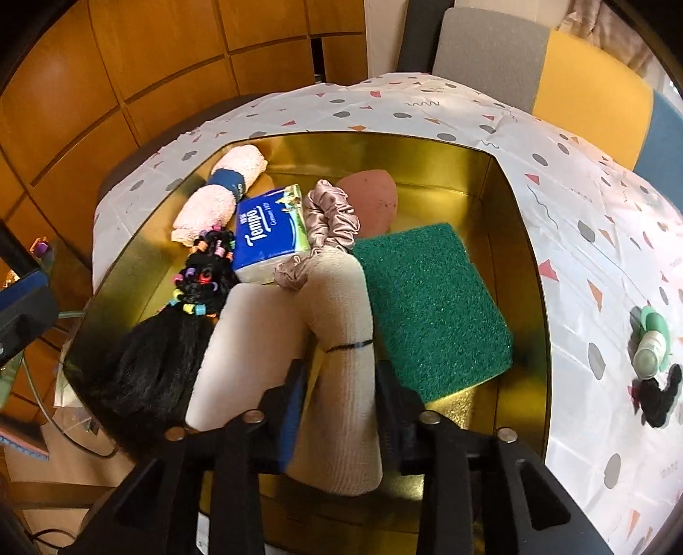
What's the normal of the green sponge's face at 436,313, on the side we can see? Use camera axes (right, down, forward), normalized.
[-0.11, -0.55, -0.83]
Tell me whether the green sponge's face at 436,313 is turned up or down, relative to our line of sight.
Up.
